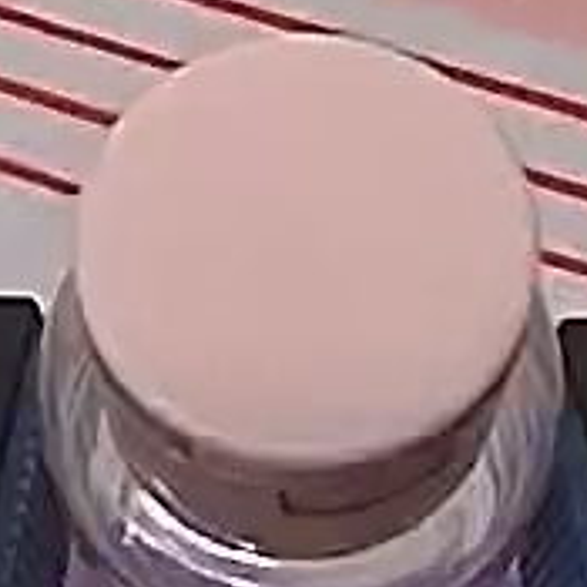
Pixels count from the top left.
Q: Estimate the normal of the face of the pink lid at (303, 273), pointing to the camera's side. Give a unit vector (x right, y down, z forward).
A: [-0.02, -0.41, -0.91]
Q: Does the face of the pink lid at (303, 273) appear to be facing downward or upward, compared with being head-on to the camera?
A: Up
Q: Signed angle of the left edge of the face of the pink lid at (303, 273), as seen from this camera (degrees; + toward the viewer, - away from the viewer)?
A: -1
